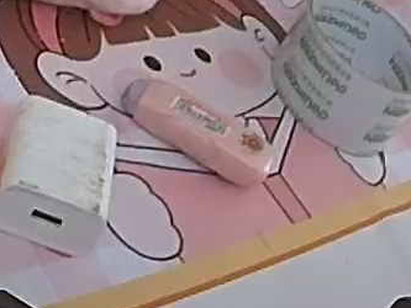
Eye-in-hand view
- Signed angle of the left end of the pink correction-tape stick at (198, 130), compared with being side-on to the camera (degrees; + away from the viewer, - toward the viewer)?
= 4
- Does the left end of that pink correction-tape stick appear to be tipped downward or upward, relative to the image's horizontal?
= Up.
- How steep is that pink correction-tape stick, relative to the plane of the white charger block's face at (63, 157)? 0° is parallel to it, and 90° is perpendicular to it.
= 4 degrees.
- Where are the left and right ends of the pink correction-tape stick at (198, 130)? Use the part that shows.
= (125, 87) and (269, 174)
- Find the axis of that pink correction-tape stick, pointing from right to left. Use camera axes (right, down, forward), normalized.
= x=-0.86, y=-0.50, z=0.05
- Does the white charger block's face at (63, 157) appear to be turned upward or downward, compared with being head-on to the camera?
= Up.
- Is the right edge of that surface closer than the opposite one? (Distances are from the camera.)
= No.
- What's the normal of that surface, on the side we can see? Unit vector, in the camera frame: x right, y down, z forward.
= x=0.43, y=-0.65, z=-0.63
